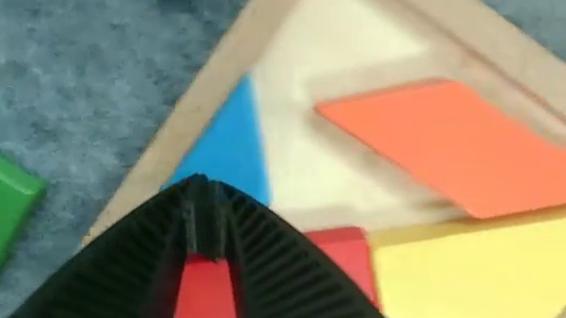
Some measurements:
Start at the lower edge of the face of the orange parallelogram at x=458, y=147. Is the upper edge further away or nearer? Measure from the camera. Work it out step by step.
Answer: Normal (right, down, forward): (0.06, 0.26, -0.96)
Result: Nearer.
